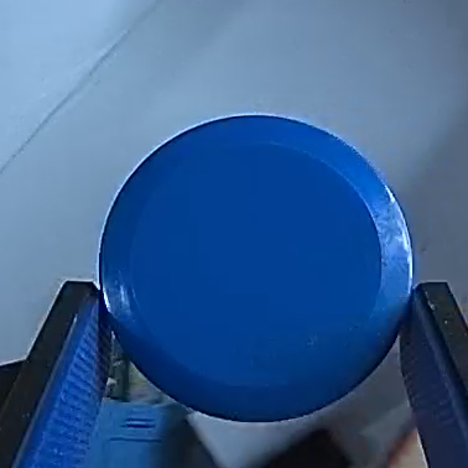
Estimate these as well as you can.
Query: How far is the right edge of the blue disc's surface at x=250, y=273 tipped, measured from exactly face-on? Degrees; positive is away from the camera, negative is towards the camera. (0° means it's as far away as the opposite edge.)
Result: -2
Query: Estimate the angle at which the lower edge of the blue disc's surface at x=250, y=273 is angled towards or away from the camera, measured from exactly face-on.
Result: Towards by 3°
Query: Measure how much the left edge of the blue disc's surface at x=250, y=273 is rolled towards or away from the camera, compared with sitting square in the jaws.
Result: Away by 2°
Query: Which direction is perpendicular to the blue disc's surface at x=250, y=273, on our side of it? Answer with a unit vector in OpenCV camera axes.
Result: x=-0.06, y=-0.11, z=-0.99
